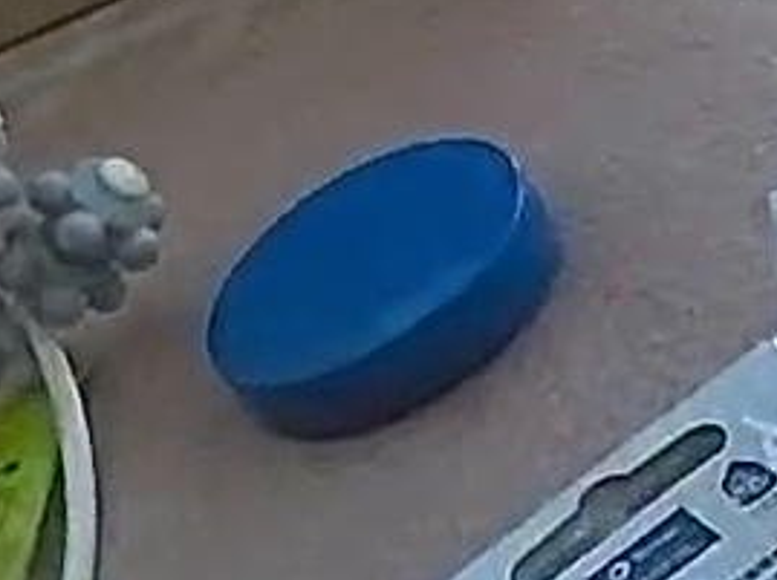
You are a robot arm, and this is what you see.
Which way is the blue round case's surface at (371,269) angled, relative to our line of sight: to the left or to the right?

To the left.

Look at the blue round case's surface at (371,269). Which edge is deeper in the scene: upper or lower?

The upper edge.

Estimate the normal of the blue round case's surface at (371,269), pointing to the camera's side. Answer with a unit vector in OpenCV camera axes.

(-0.49, -0.68, -0.55)

